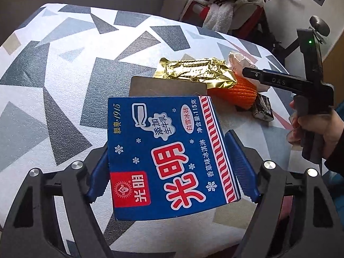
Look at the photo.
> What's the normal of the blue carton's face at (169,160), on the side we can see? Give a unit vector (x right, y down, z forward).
[0.16, -0.36, -0.92]
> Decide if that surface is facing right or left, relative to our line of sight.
Right.
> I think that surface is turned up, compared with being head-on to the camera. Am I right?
Yep.
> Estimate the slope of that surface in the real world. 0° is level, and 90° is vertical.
11 degrees.
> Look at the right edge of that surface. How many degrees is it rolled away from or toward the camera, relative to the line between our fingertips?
9 degrees away.
